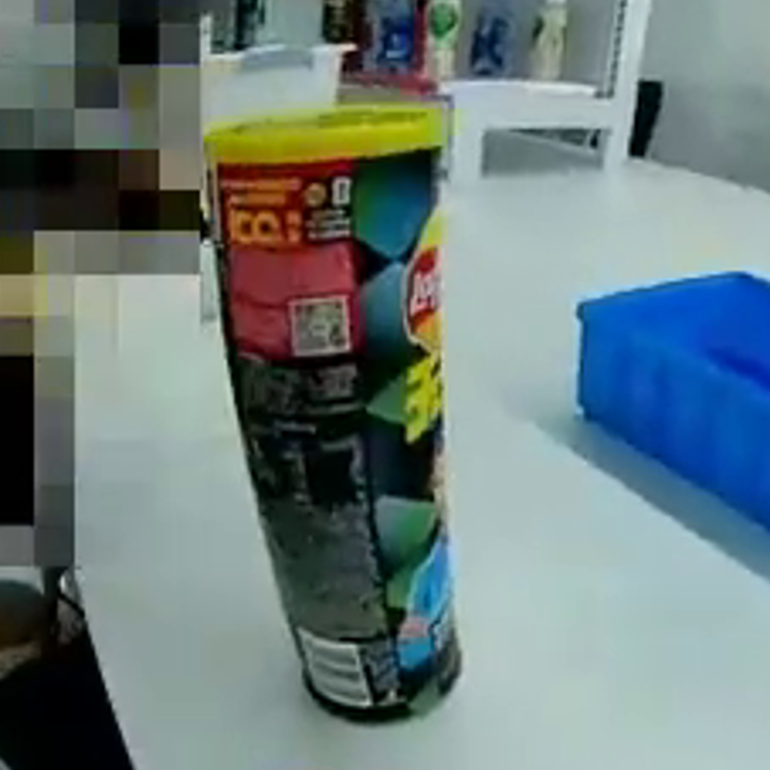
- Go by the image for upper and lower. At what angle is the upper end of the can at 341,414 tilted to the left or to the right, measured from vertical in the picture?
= 8 degrees left
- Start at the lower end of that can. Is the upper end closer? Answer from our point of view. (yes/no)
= Yes
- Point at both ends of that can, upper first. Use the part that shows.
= 318,108 and 405,716
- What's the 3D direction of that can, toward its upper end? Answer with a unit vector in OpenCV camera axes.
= [-0.11, -0.92, -0.38]
